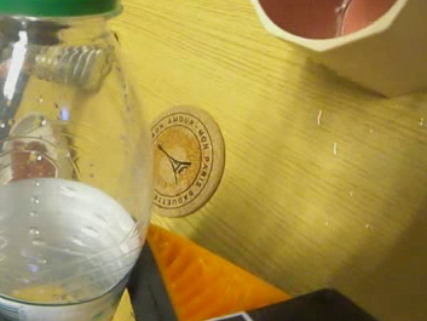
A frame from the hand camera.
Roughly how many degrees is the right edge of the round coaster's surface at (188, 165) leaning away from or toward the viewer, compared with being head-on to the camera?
toward by 46 deg
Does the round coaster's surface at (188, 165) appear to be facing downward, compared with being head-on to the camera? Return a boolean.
false
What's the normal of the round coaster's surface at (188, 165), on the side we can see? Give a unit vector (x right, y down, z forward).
[-0.67, -0.10, -0.74]
